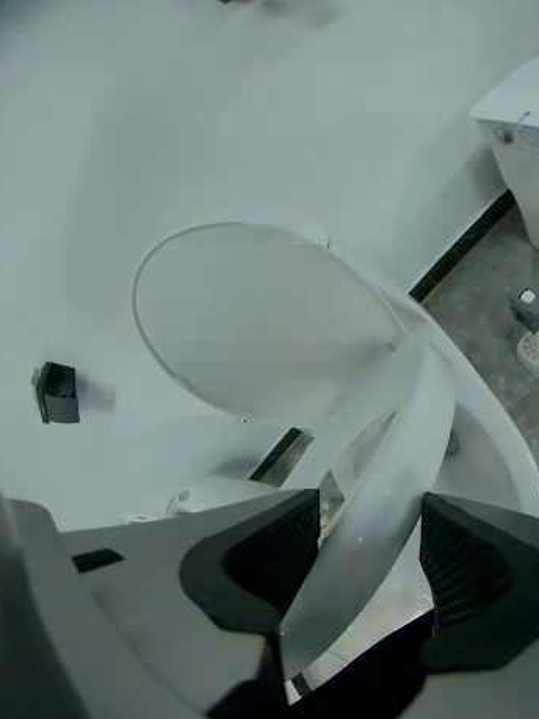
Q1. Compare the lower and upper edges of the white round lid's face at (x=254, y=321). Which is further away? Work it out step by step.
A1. Normal (right, down, forward): (-0.02, 0.57, -0.82)
Result: The lower edge.

